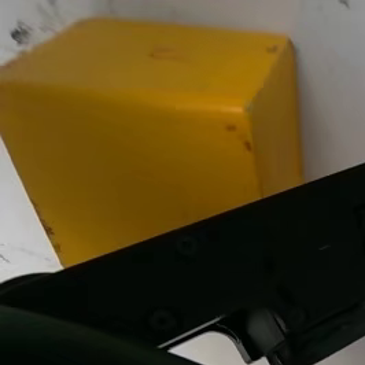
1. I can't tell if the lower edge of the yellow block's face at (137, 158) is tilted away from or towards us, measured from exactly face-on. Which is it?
away
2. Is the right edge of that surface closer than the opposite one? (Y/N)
Y
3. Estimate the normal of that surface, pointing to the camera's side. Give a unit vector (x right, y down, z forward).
(-0.31, 0.43, -0.85)
